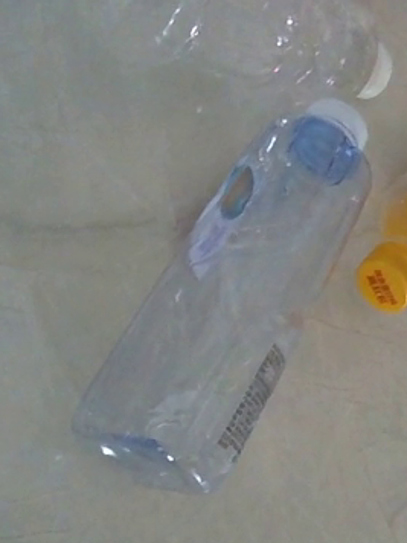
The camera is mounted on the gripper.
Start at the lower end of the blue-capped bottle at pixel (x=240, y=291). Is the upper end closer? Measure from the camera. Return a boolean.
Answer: False
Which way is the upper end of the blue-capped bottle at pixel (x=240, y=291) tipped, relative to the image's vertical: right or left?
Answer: Right.
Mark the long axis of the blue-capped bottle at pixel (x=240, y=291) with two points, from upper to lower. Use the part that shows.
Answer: (x=348, y=105) and (x=135, y=475)
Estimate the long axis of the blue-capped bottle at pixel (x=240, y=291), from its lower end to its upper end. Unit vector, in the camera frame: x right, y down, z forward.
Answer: x=0.45, y=-0.70, z=0.56
